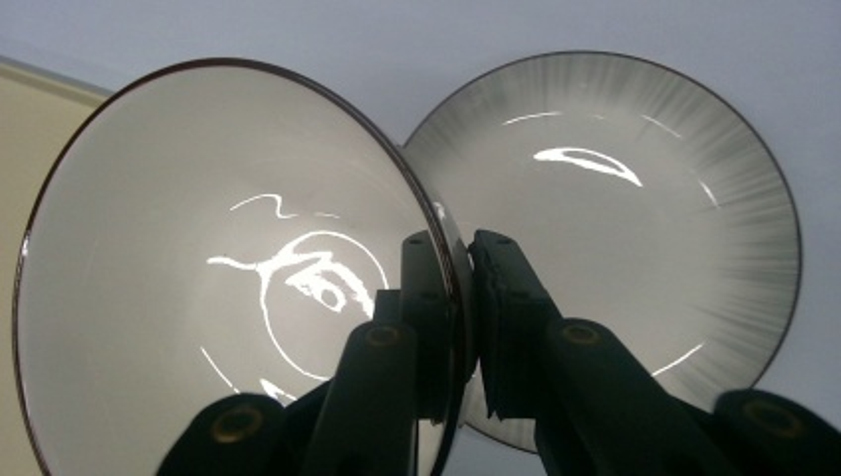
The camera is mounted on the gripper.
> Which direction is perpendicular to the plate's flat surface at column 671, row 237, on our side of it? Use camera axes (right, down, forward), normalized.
x=-0.44, y=0.17, z=-0.88
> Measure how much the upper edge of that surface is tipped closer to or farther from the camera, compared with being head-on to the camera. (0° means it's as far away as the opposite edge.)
closer by 10 degrees
